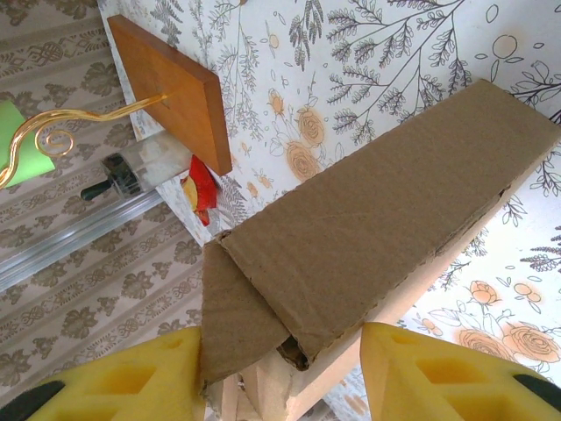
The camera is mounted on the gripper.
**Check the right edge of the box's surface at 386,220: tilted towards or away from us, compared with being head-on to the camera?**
away

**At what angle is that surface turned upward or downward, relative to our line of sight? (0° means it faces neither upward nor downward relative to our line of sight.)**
up by 35°

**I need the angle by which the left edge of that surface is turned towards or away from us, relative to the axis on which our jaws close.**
towards by 6°

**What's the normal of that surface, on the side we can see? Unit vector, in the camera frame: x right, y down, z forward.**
x=0.08, y=-0.56, z=-0.82

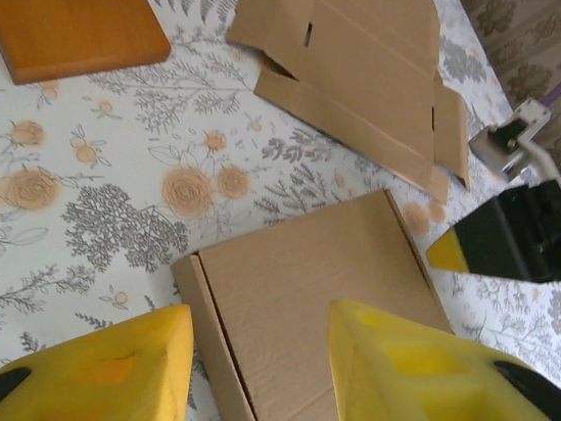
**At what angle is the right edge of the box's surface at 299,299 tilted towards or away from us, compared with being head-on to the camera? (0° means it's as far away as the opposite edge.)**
away by 36°

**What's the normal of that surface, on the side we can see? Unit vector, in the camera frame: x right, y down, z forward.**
x=0.54, y=-0.27, z=-0.79

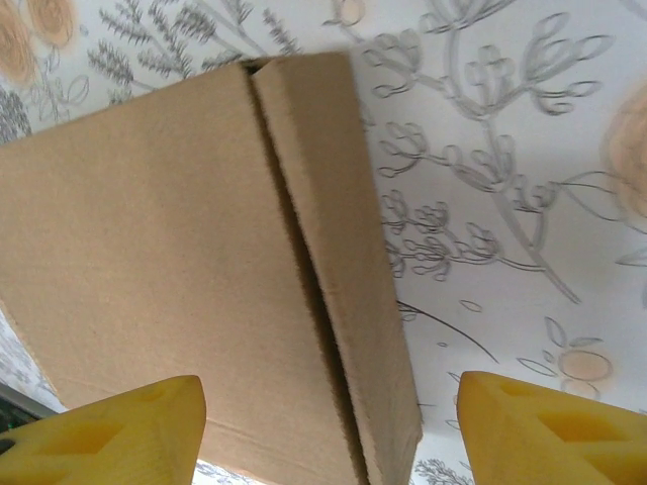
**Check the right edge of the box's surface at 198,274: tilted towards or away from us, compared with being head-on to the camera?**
towards

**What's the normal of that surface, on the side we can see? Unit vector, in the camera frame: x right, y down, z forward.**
x=-0.46, y=0.40, z=-0.79

